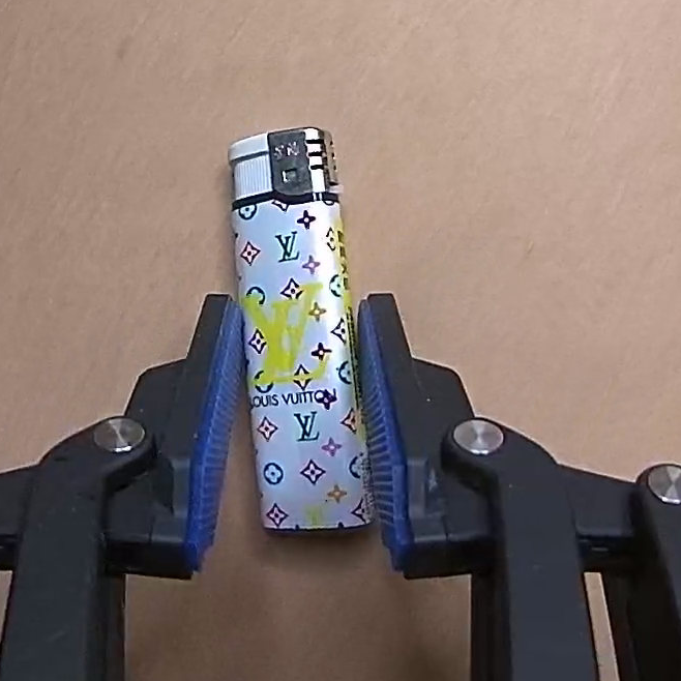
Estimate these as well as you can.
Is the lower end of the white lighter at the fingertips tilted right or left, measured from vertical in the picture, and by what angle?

right by 6°

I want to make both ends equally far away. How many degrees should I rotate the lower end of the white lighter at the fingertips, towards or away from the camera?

turn it away from the camera by 4°

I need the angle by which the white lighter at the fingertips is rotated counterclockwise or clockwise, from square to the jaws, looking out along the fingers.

counterclockwise by 8°

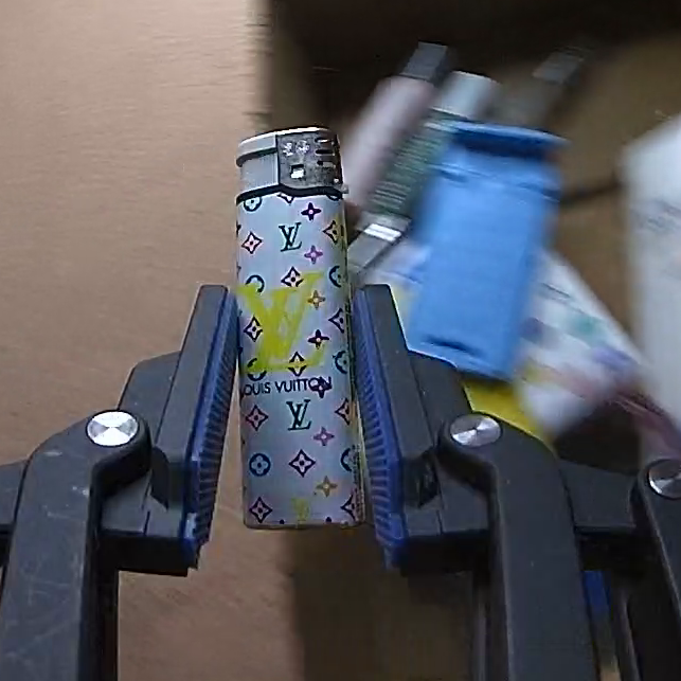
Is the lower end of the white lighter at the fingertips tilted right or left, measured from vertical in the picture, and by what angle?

right by 2°

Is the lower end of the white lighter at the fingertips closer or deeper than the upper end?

closer

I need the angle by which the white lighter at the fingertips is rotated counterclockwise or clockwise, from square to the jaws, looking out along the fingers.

counterclockwise by 3°

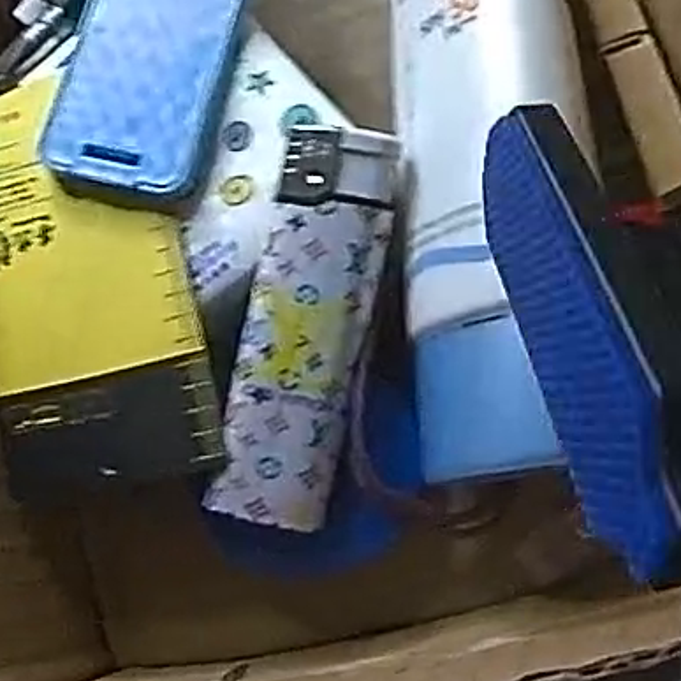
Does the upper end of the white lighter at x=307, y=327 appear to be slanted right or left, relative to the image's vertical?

right

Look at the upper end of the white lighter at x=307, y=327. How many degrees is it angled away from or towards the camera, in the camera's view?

towards by 2°

